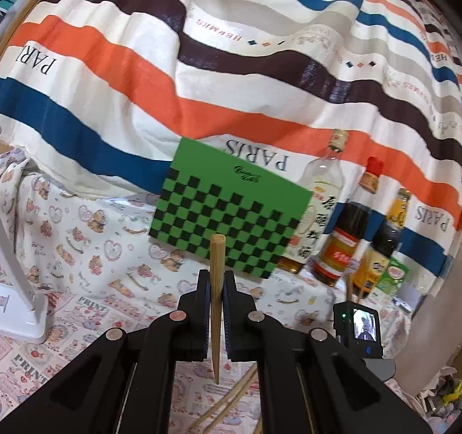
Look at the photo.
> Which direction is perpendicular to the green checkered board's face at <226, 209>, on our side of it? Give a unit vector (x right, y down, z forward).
[0.05, 0.27, -0.96]
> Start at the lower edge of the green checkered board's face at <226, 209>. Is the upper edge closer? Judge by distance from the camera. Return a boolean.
True
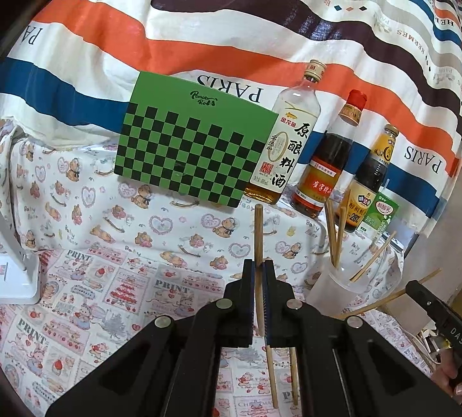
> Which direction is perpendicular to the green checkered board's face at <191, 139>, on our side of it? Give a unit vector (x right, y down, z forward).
[0.08, 0.48, -0.87]
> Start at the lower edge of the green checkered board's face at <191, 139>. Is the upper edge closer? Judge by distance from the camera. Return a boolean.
True
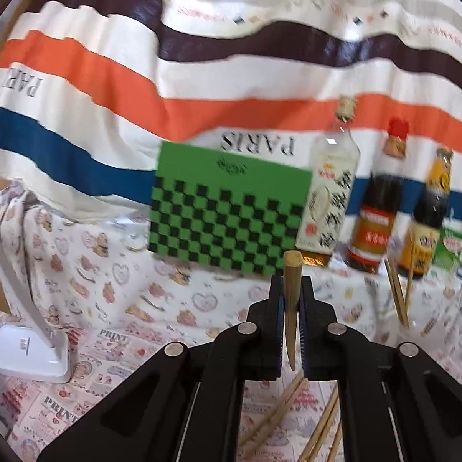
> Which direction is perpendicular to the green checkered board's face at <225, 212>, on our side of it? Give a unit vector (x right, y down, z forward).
[-0.08, 0.31, -0.95]
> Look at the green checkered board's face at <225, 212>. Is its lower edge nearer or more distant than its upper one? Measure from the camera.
More distant
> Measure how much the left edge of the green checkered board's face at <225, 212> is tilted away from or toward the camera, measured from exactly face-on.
6 degrees away
